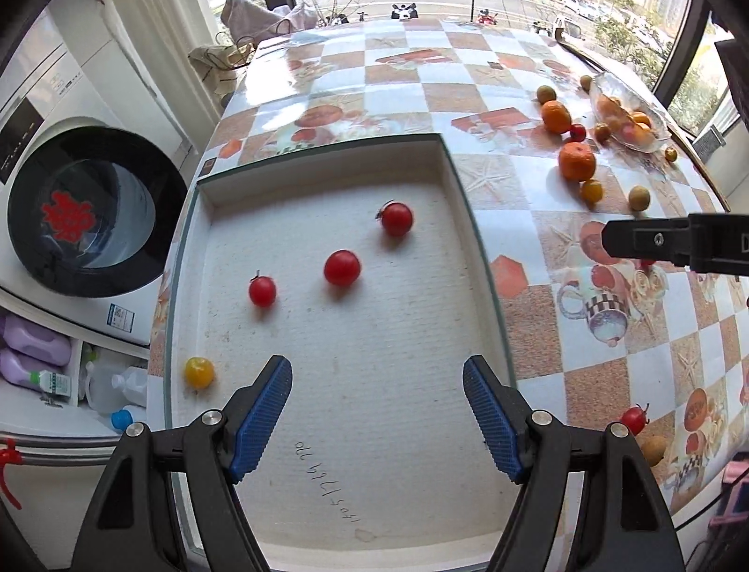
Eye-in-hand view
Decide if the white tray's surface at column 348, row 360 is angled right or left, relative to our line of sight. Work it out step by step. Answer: Normal (right, down, forward): [-0.09, -0.36, -0.93]
Result: left
